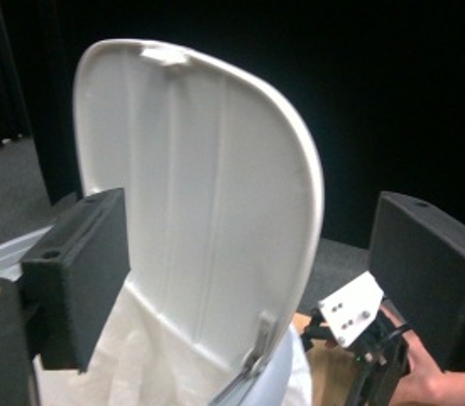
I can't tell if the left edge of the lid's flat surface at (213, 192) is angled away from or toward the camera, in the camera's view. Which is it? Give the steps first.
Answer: Normal (right, down, forward): x=-0.65, y=0.32, z=-0.69
Result: away
